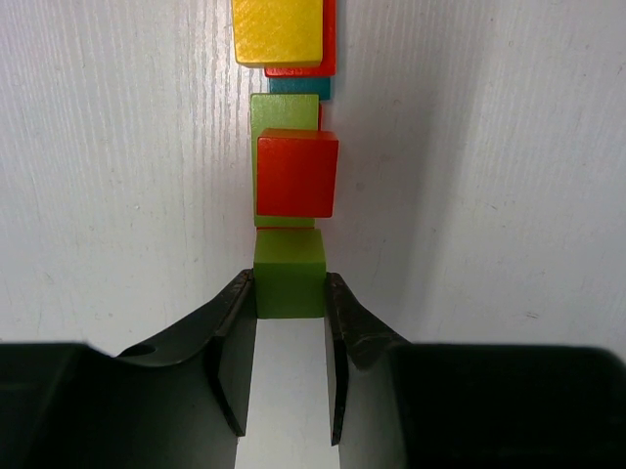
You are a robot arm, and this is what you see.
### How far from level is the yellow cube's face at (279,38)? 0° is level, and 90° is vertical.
3 degrees

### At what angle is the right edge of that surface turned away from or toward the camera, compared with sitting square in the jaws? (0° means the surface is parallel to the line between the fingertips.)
away by 2 degrees

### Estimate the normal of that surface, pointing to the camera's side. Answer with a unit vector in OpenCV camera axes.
(0.04, 0.39, -0.92)

